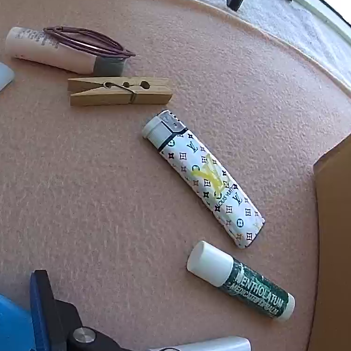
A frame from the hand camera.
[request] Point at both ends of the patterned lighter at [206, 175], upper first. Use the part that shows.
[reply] [152, 118] and [254, 239]
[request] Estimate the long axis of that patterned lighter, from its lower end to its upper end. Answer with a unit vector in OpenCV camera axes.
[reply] [-0.69, -0.73, 0.04]
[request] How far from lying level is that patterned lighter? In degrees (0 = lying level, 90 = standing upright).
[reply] 0°
